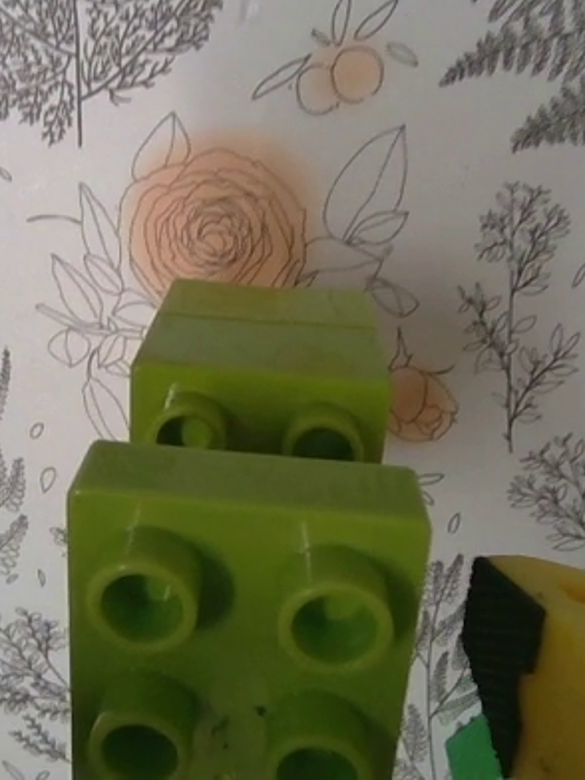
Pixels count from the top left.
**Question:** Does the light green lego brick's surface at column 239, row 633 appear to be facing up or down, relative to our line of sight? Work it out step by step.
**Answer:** Normal (right, down, forward): [0.03, 0.38, -0.92]
Result: Down

